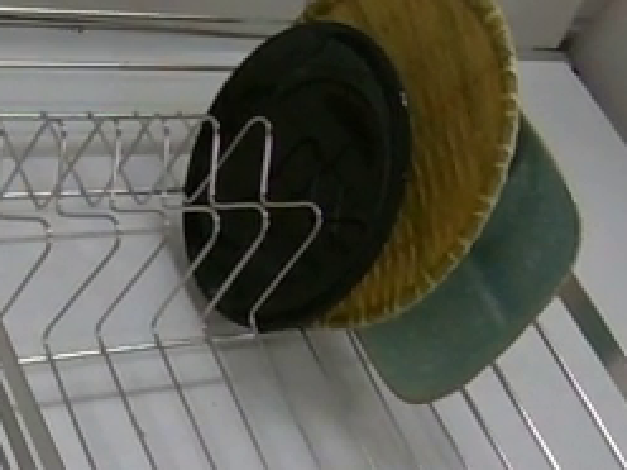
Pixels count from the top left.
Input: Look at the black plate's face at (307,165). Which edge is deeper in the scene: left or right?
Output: left
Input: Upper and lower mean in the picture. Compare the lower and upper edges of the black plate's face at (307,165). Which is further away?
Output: upper
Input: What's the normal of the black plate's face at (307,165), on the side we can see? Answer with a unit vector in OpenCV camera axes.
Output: (-0.61, -0.18, -0.77)
